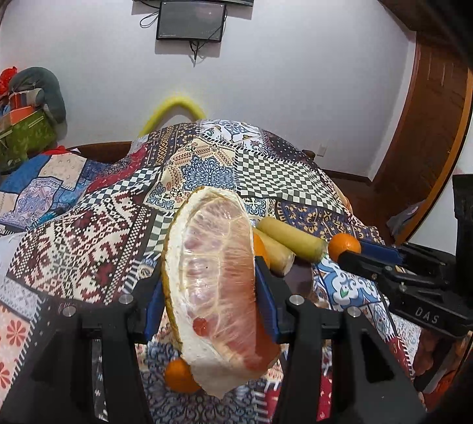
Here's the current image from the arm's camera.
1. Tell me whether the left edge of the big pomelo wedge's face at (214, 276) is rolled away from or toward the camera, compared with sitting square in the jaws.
Toward.
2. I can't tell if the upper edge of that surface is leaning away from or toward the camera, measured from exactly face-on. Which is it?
Away.
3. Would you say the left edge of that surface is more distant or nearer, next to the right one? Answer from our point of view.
Nearer.
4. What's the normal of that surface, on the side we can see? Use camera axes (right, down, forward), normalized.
[0.45, -0.44, -0.78]
